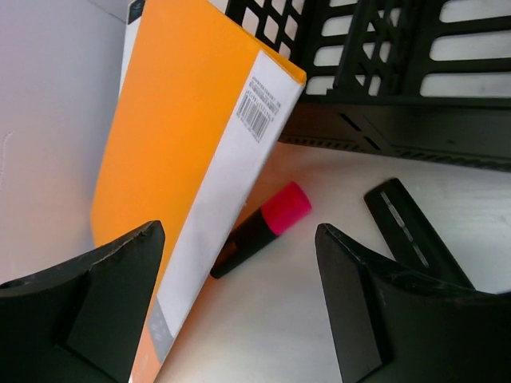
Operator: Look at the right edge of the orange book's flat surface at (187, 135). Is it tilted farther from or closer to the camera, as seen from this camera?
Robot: Closer
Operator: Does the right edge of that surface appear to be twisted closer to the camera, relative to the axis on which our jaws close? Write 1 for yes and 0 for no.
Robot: 1
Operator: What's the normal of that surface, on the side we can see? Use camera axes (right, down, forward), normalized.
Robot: [-0.78, -0.02, -0.62]
